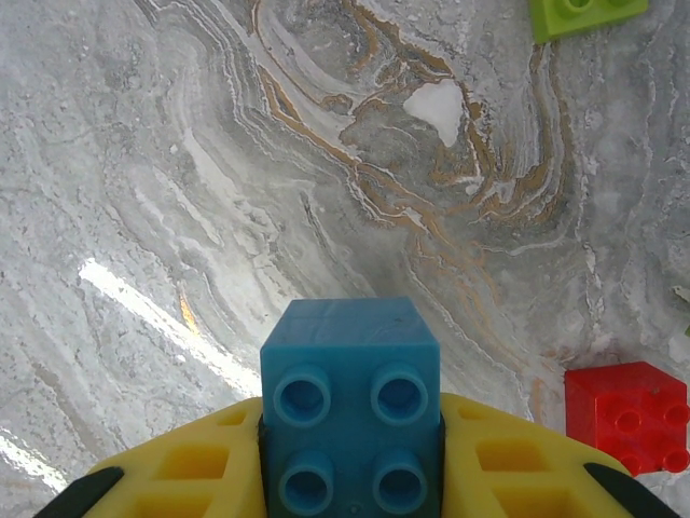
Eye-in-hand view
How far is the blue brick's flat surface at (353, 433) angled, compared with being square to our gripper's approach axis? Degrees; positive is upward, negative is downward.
22
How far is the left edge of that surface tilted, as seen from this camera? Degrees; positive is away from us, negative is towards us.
0
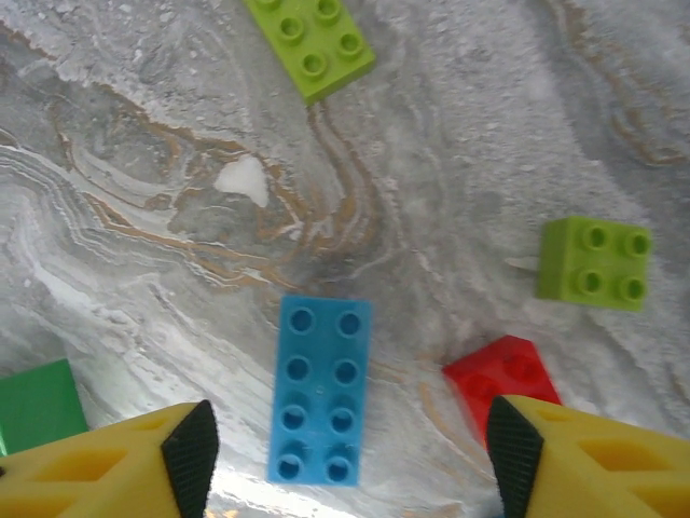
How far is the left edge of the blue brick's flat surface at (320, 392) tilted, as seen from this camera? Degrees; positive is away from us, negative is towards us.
-1
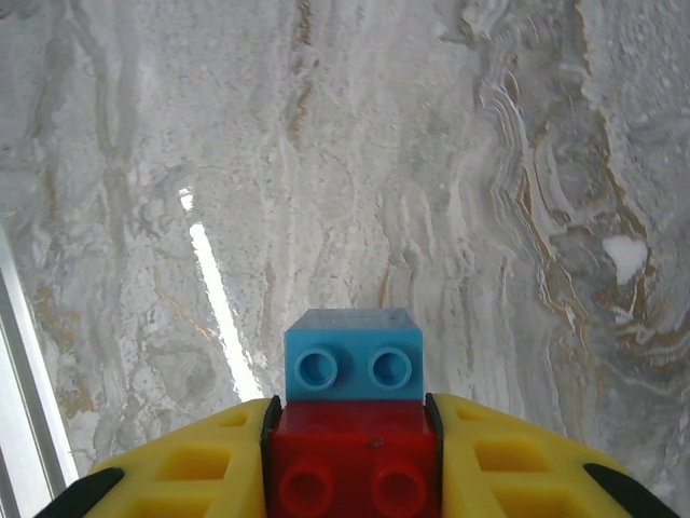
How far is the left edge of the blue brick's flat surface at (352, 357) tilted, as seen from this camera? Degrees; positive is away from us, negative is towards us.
5
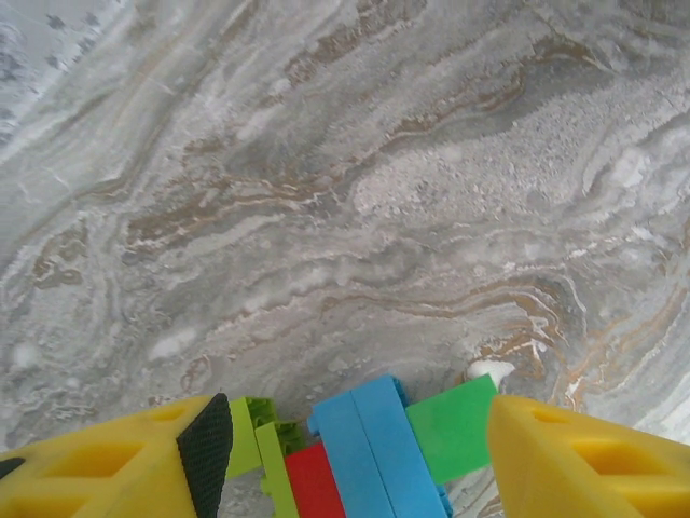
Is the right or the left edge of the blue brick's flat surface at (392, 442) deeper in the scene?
The left edge.
